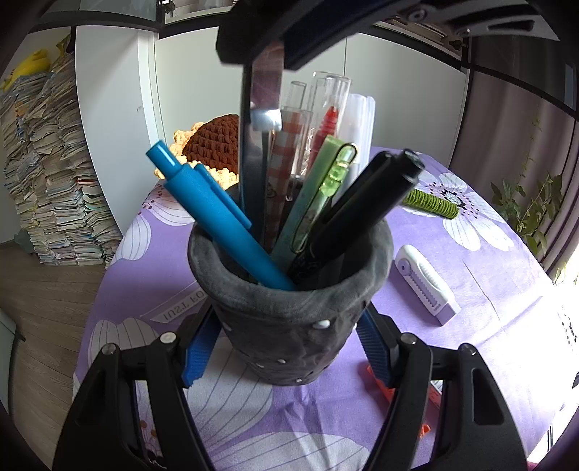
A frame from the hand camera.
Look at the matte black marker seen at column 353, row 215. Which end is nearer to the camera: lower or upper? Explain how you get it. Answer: Ends: upper column 413, row 152; lower column 290, row 277
Axis, lower to upper (right, down, forward): (0.41, -0.54, -0.74)
Result: The upper end
